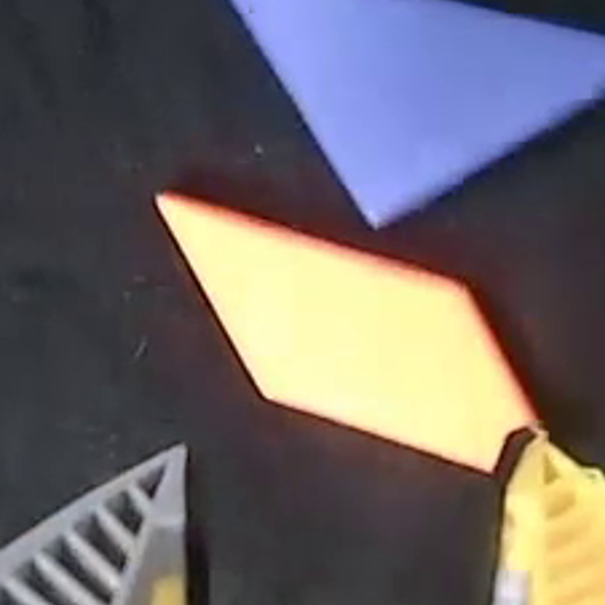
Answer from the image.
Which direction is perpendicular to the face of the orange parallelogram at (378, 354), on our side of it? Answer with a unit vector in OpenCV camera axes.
(-0.14, 0.29, -0.95)
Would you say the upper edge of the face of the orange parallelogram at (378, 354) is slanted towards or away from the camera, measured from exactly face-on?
towards
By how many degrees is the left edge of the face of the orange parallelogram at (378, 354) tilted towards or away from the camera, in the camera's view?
5° away
